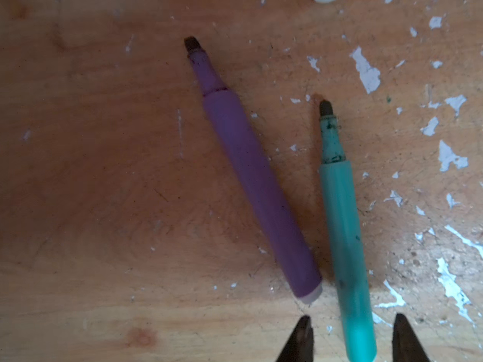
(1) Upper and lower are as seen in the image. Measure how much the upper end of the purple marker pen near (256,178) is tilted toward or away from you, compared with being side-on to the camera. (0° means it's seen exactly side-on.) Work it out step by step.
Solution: Ends: upper (189,37); lower (314,299)
Axis, lower to upper (right, down, forward): [-0.43, -0.90, 0.04]
Result: 2 degrees away from me
